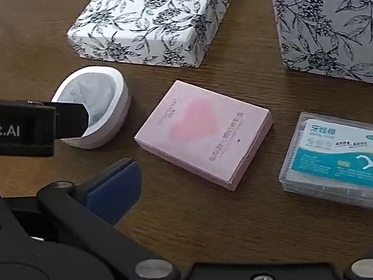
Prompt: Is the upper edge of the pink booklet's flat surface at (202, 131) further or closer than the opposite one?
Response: further

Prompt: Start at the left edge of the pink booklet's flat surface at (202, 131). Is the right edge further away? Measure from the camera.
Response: no

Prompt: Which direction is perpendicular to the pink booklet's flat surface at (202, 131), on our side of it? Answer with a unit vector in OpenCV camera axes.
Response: x=-0.30, y=-0.52, z=-0.80

